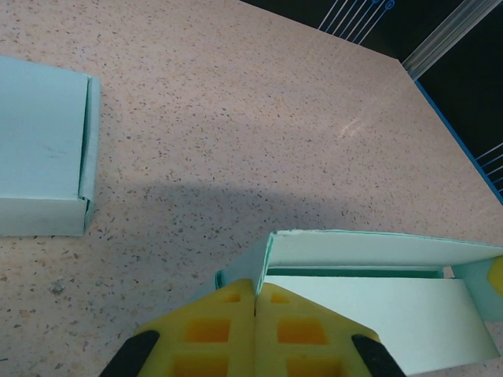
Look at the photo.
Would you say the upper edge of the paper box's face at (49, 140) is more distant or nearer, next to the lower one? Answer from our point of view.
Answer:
more distant
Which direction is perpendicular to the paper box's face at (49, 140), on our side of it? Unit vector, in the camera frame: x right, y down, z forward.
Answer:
(0.44, -0.53, -0.73)
